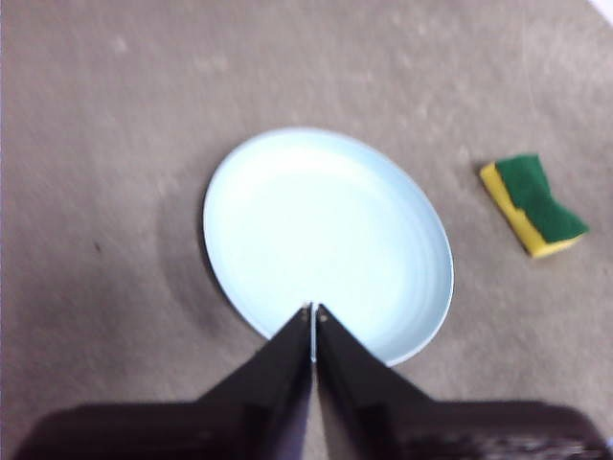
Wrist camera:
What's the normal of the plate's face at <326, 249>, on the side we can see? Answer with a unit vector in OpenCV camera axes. [0.34, -0.48, -0.81]
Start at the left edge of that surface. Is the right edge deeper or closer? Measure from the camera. Deeper
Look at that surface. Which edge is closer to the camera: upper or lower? Lower
